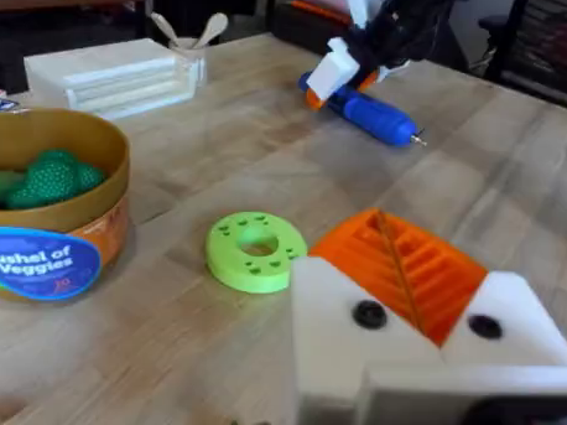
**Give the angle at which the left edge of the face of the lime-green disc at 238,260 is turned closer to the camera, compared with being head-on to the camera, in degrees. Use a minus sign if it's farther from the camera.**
5

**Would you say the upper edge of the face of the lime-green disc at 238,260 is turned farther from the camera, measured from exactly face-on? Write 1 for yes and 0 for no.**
1

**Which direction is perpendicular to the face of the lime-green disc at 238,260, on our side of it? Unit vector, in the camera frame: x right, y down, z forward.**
x=0.12, y=-0.79, z=-0.60

